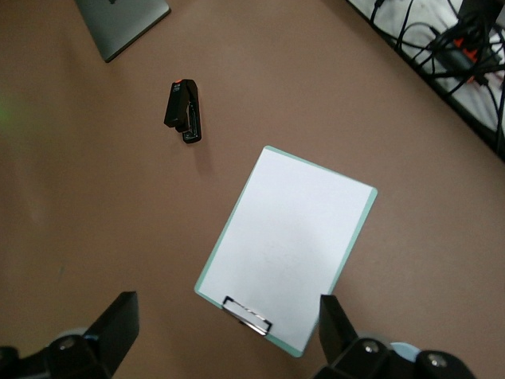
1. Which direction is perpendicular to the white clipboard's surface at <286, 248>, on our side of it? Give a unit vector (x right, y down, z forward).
(-0.29, -0.22, -0.93)
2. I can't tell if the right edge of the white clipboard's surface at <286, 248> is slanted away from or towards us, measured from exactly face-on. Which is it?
towards us
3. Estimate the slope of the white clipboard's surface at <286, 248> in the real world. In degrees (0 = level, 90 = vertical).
0 degrees
